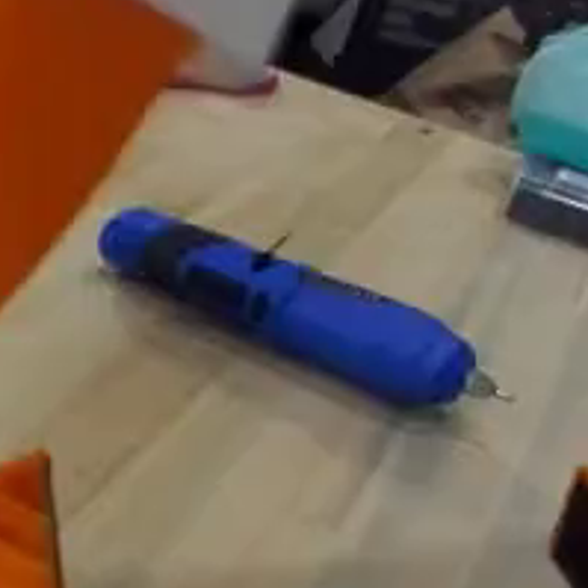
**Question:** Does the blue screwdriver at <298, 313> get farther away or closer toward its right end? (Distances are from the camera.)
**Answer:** Closer.

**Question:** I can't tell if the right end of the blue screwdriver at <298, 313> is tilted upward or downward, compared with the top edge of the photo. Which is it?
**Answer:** Down.

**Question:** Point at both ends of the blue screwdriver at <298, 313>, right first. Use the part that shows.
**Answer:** <506, 398> and <103, 232>

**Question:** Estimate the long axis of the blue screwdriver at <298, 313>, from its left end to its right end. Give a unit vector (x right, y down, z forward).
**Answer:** x=0.89, y=0.38, z=-0.28

